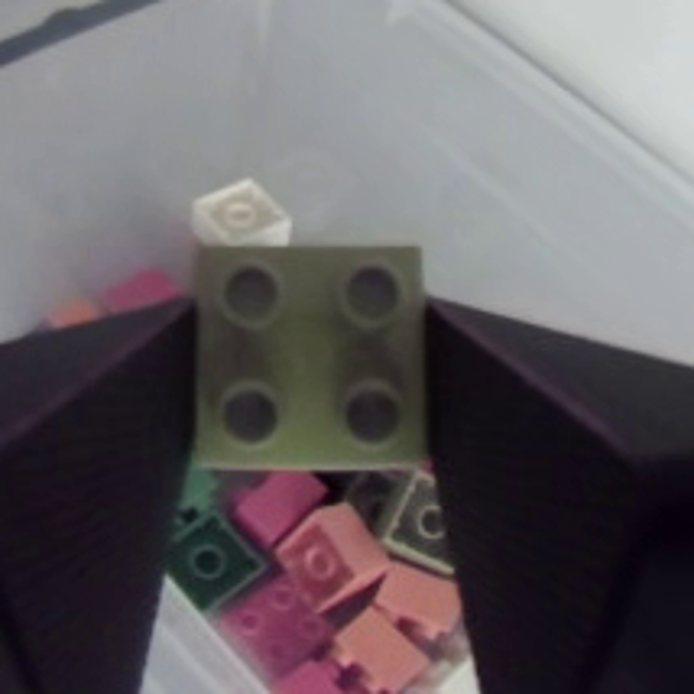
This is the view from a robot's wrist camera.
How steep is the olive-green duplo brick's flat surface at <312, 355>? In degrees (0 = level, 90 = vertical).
36°
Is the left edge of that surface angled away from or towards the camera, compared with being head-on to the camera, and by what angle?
0°
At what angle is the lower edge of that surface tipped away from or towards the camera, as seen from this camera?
8° away
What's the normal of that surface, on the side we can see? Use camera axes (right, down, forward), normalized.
[0.04, 0.12, -0.99]
